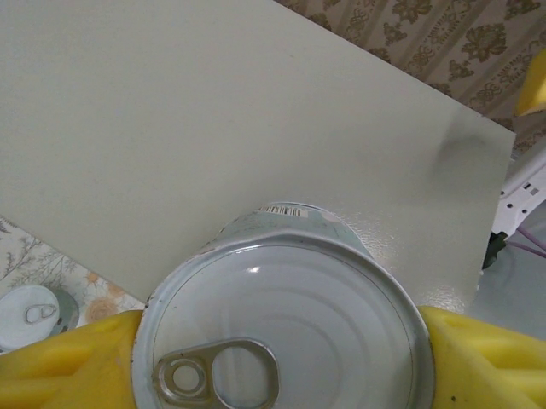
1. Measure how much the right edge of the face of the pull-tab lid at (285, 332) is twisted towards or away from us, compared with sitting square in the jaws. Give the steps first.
Normal (right, down, forward): x=-0.02, y=0.03, z=-1.00
Line between the fingertips: x=1.00, y=-0.02, z=-0.02
Result: 0°
